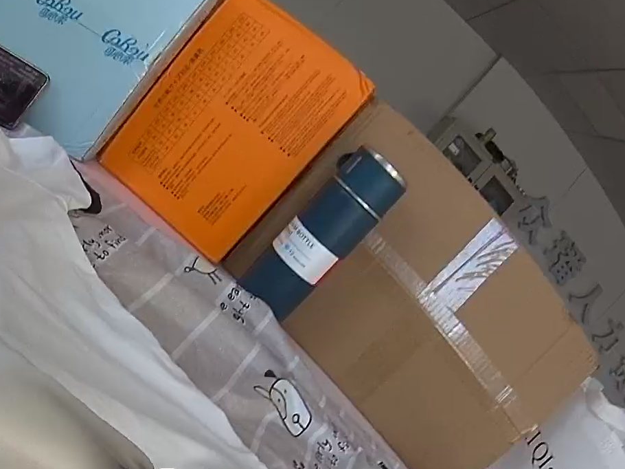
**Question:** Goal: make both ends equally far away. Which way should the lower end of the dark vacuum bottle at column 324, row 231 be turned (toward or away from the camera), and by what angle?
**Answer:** Turn it 2 degrees toward the camera

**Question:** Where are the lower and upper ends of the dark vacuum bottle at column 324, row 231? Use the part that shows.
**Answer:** column 260, row 302 and column 387, row 160

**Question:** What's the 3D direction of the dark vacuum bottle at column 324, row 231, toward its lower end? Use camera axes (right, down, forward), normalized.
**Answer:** [-0.67, 0.74, 0.06]

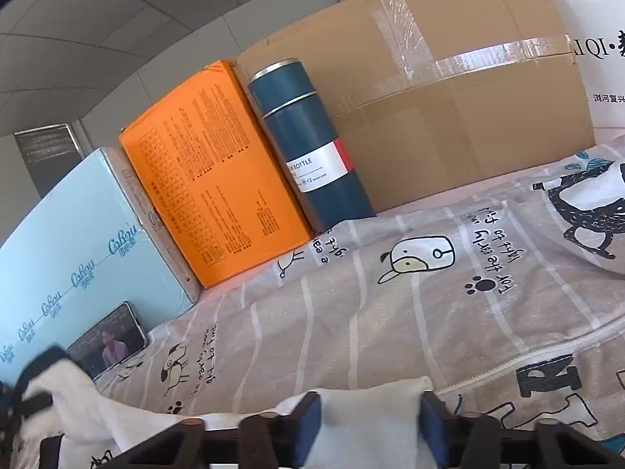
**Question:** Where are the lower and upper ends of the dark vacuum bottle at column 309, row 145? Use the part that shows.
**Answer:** column 349, row 227 and column 268, row 66

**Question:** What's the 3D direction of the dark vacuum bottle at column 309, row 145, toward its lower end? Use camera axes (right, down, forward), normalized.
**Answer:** [0.46, 0.84, 0.29]

